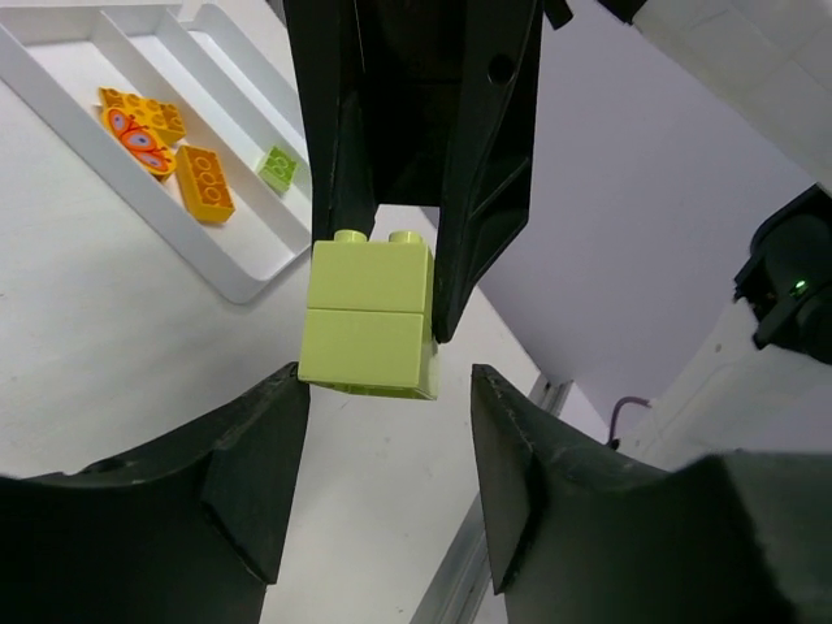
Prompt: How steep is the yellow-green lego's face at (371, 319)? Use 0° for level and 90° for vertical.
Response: 59°

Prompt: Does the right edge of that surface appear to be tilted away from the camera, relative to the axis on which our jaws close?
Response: no

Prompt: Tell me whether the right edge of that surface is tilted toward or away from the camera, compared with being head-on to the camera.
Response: toward

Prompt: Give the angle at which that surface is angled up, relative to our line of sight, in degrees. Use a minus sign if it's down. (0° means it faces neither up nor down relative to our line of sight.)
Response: 11

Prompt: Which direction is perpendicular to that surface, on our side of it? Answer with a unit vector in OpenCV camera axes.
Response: x=-0.16, y=-0.20, z=-0.97

